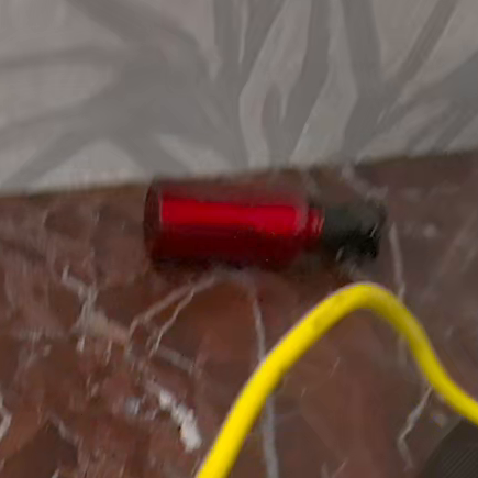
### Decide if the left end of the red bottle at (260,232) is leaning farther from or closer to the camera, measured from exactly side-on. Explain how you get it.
Ends: left (144,232); right (381,231)
Axis, right to left (right, down, forward): [-0.92, -0.03, -0.40]
Result: closer

